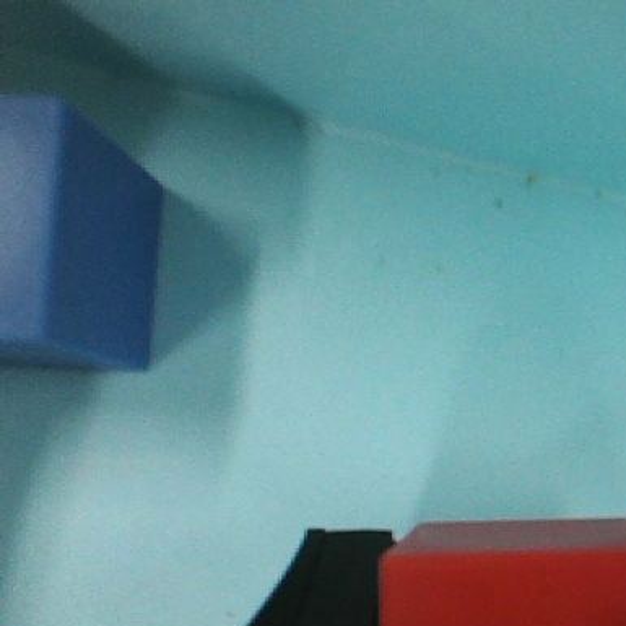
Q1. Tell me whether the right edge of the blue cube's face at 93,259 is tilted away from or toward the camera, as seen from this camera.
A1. Away

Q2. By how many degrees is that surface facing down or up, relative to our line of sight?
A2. 1° down

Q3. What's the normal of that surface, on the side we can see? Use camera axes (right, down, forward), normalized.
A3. (0.97, 0.02, -0.23)

